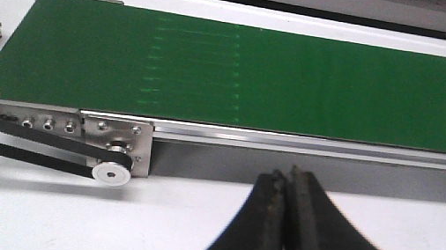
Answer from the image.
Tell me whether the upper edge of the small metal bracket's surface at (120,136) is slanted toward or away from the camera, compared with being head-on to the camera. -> Toward the camera.
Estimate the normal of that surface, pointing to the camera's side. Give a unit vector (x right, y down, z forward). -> (-0.01, 0.69, -0.72)
